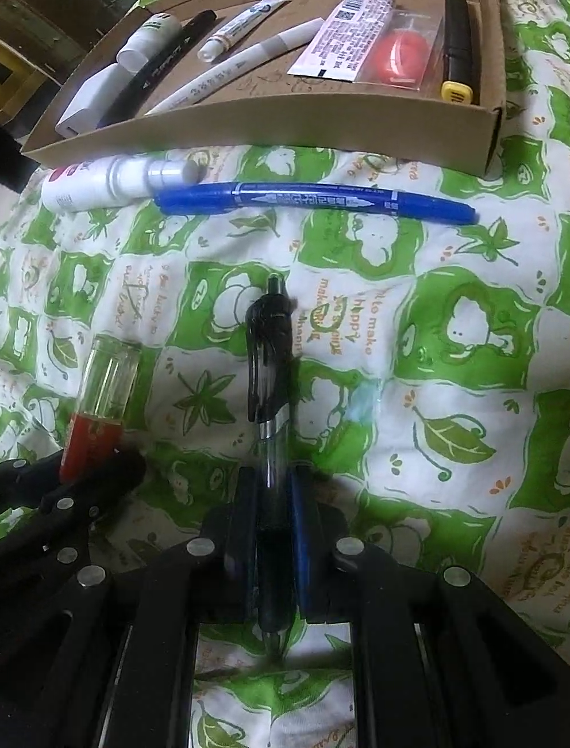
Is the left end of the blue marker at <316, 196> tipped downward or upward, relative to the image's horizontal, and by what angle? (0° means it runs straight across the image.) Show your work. Ends: left <154, 202>; right <476, 217>
Result: 3 degrees up
